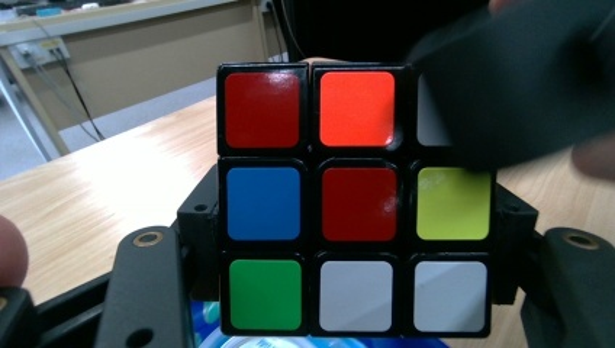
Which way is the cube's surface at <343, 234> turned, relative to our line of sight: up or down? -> down
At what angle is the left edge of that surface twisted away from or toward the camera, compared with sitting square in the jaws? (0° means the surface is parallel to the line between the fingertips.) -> away by 4°
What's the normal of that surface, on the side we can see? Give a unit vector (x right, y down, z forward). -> x=-0.06, y=0.12, z=-0.99
